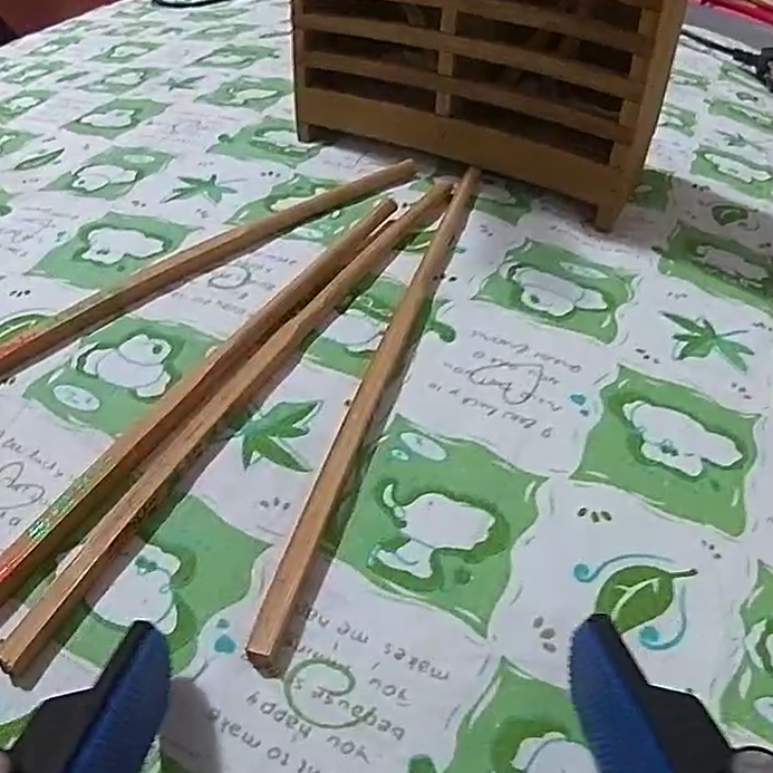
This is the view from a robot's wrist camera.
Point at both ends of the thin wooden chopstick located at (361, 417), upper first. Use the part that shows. (476, 170) and (248, 665)
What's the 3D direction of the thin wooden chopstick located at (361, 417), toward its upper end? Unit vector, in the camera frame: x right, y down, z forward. (0.30, -0.67, 0.68)
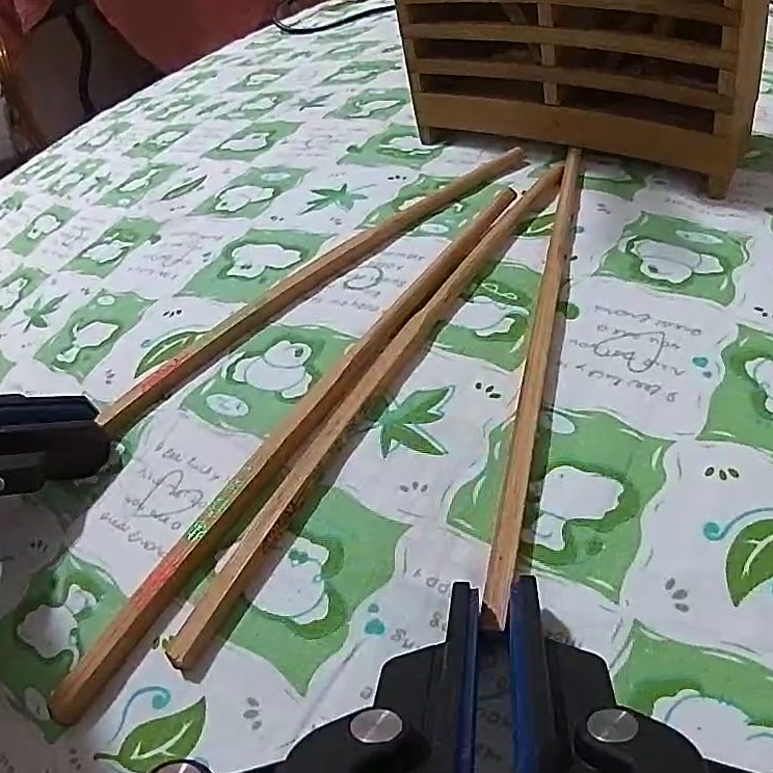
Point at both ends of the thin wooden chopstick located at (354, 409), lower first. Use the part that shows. (169, 662) and (557, 169)
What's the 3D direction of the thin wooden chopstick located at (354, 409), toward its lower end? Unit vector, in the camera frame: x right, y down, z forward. (-0.54, 0.68, -0.50)
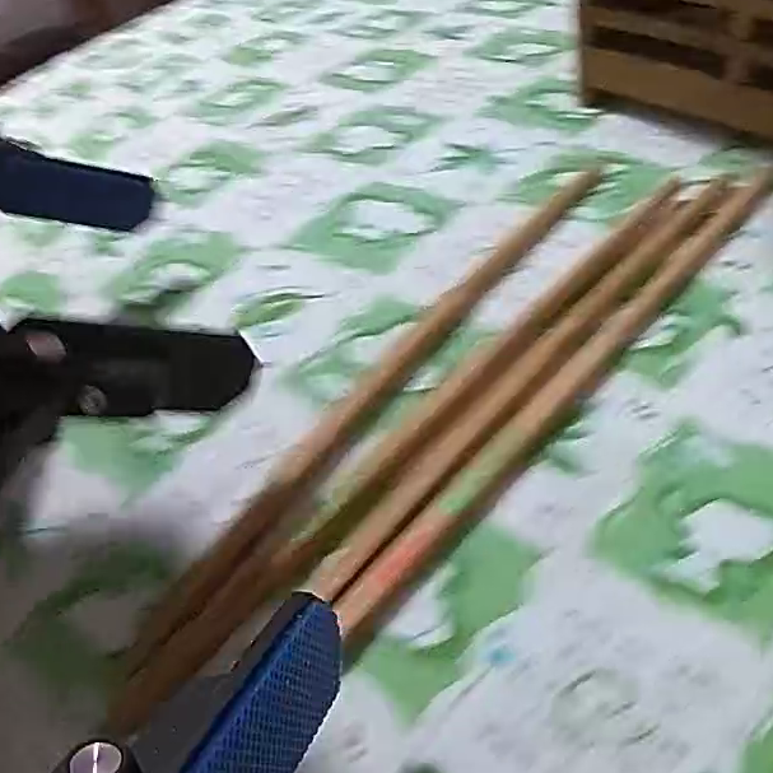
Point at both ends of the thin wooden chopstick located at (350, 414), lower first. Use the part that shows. (126, 675) and (599, 169)
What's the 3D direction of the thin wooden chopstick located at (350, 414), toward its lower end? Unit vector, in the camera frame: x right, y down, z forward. (-0.62, 0.64, -0.46)
